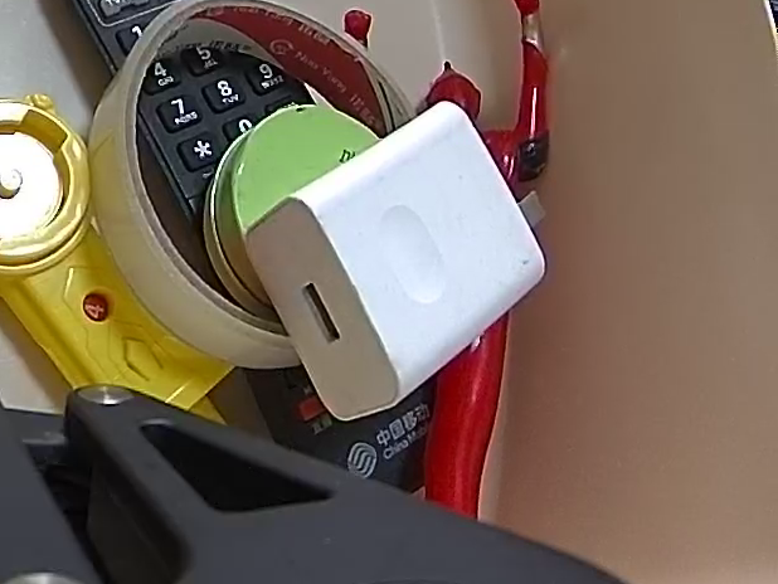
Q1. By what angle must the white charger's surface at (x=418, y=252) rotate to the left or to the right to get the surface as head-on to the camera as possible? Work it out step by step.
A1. Normal (right, down, forward): [0.53, -0.27, -0.80]
Result: turn it left by 35 degrees

